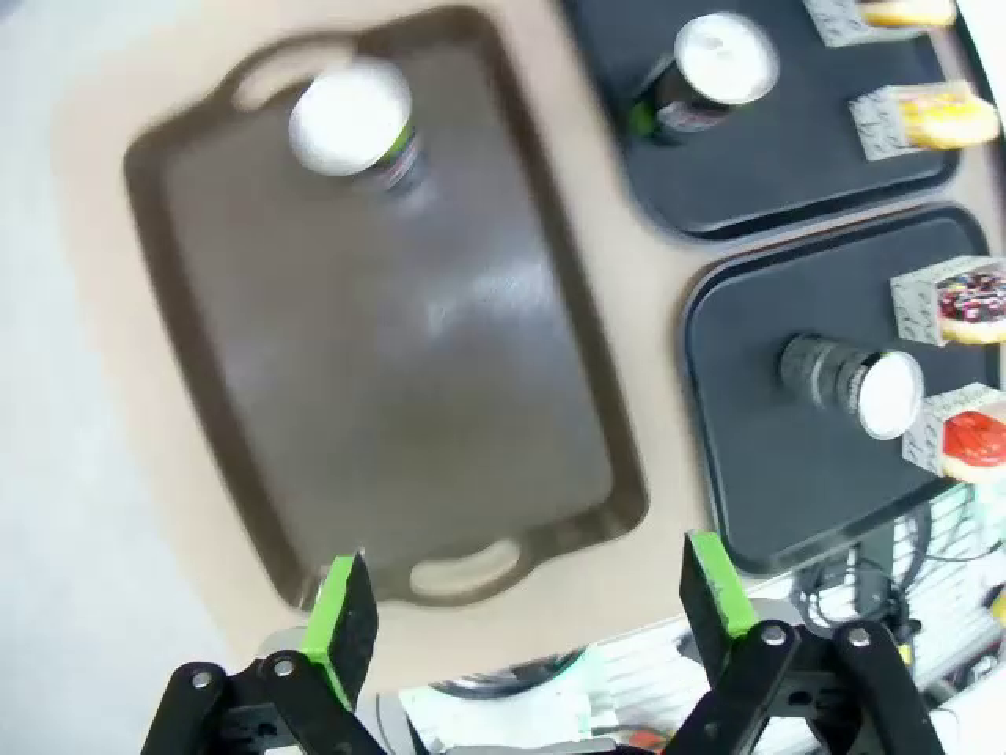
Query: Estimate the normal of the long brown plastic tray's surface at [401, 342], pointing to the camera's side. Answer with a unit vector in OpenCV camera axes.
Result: (0.04, 0.20, -0.98)
